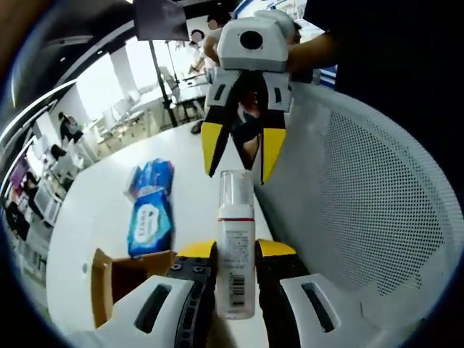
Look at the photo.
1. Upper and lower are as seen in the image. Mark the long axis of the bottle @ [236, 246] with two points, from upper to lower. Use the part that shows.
[237, 170] and [234, 319]
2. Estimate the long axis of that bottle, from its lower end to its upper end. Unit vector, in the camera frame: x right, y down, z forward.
x=0.03, y=-0.88, z=0.48
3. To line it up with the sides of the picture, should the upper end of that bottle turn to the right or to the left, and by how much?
Turn it left by 1 deg.
